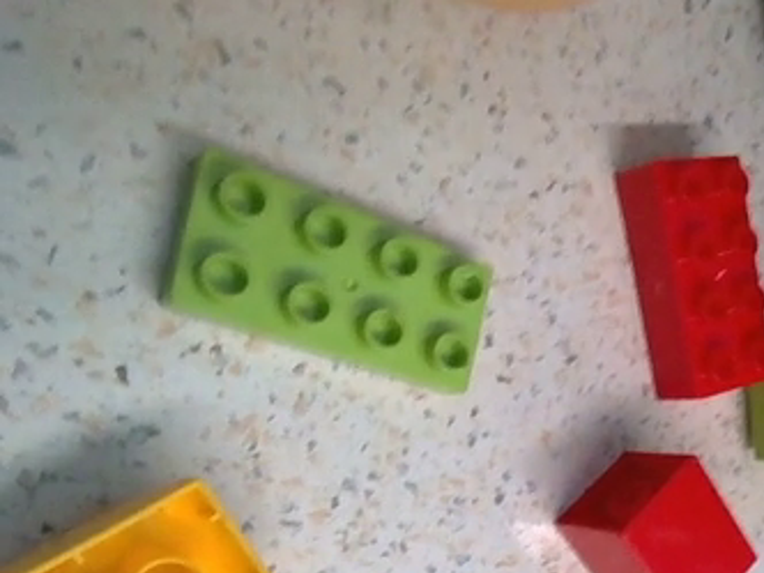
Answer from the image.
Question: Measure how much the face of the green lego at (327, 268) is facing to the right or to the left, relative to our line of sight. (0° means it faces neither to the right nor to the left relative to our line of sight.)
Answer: 18° to the right

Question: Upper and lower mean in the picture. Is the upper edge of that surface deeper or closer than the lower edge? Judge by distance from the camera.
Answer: deeper

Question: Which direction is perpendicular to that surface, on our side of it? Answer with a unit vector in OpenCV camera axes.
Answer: (0.35, -0.13, -0.93)

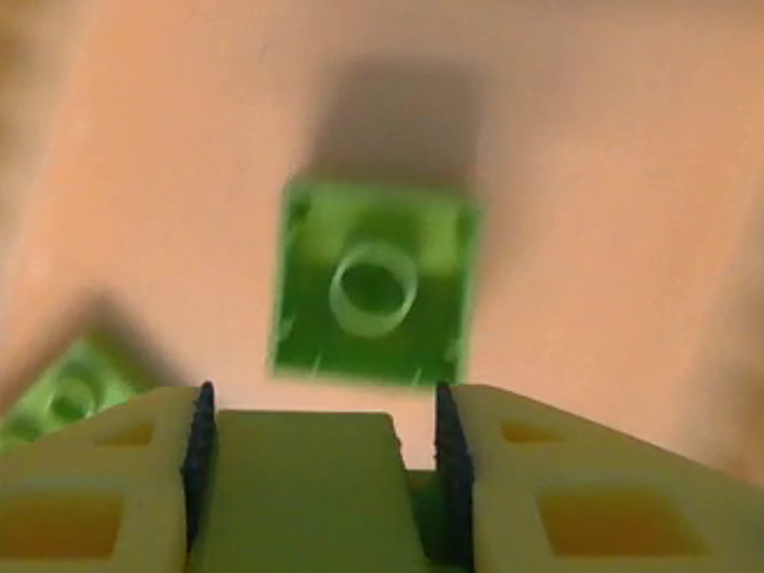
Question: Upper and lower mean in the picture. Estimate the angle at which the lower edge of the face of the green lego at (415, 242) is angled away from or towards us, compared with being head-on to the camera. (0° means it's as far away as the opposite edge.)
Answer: 11° away from us

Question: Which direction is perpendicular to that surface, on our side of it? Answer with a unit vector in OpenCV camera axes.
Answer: (-0.03, 0.24, -0.97)

